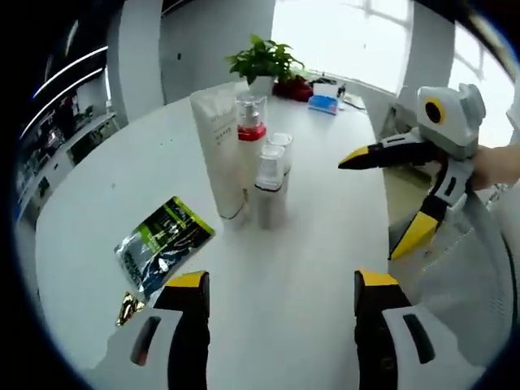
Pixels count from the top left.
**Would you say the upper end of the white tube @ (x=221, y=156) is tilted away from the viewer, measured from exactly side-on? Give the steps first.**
Ends: upper (x=214, y=85); lower (x=234, y=227)
Axis, lower to upper (right, down, forward): [-0.02, -0.75, -0.66]
Result: No

